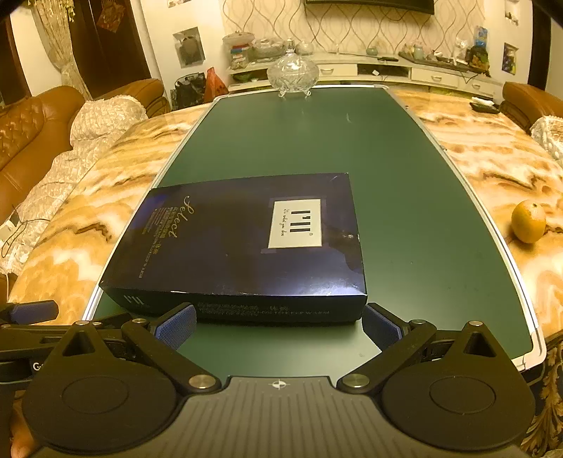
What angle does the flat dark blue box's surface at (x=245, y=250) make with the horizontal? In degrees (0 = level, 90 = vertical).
1°
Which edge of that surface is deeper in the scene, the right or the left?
the left edge
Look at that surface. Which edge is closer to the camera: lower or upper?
the lower edge
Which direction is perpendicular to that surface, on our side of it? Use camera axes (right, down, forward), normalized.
x=-0.12, y=-0.68, z=-0.72
